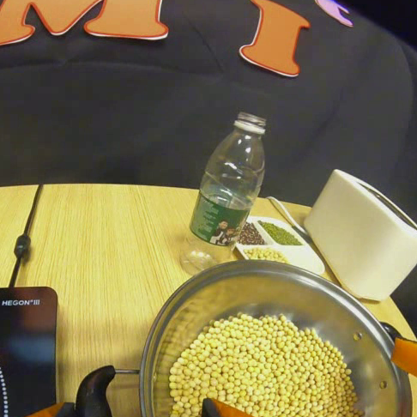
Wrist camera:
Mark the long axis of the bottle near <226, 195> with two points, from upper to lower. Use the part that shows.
<250, 114> and <196, 276>
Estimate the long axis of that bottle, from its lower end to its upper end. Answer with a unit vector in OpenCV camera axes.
x=0.27, y=-0.91, z=-0.30
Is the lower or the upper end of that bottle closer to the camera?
the upper end
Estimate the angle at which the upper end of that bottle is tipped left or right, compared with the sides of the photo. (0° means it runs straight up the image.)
right by 18°
